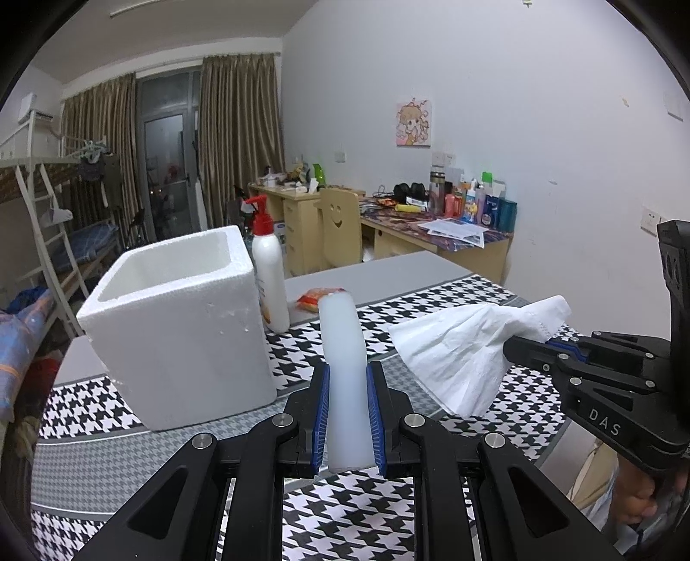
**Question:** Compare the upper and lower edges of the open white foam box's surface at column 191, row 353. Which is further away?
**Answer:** Lower

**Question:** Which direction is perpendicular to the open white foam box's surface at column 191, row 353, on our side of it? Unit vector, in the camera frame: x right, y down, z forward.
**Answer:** [0.45, 0.40, -0.80]

